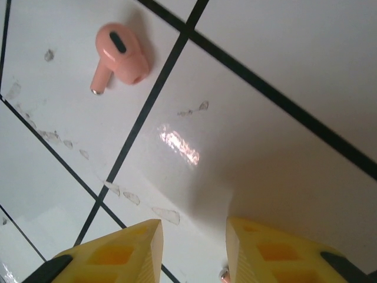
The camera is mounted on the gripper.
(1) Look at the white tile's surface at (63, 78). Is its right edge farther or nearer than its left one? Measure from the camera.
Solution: nearer
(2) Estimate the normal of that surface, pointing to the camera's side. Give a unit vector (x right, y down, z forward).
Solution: (-0.46, 0.25, -0.85)
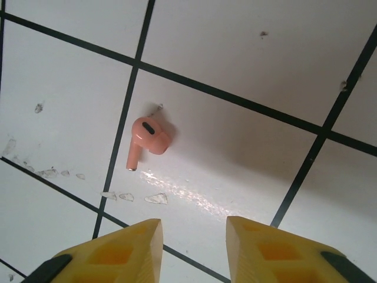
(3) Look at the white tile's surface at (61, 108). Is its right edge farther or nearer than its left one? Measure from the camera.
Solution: nearer
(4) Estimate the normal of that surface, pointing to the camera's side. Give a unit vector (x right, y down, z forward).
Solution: (-0.31, 0.20, -0.93)
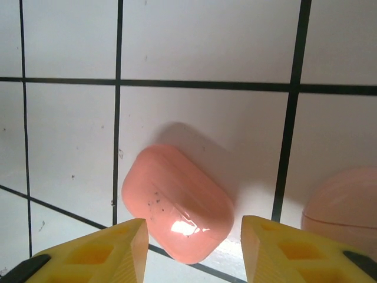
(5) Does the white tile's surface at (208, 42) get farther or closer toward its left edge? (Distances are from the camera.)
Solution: farther
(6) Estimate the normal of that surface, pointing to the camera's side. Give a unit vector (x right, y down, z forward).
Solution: (-0.44, 0.10, -0.89)
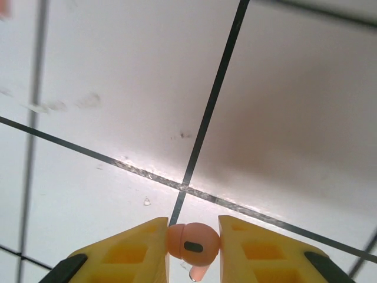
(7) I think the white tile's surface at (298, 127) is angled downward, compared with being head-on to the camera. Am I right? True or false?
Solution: true
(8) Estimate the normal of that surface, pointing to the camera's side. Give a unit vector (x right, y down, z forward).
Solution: (-0.20, 0.24, -0.95)
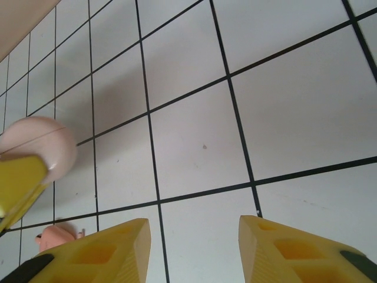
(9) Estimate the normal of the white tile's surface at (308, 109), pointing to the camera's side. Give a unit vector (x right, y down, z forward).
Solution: (-0.54, -0.16, -0.83)
